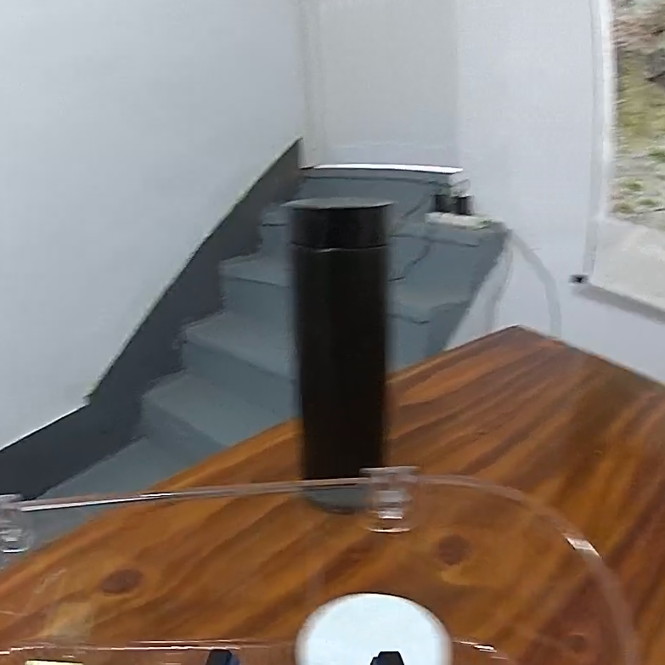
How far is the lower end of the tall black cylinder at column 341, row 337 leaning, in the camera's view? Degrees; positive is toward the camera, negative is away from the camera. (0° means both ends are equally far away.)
-21

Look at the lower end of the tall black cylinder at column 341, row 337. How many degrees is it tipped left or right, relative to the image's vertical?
right by 1 degree

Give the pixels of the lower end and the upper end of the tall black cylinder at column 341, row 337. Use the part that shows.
column 342, row 479 and column 338, row 197

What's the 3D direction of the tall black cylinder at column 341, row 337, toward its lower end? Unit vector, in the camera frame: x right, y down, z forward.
(0.02, 0.95, 0.32)

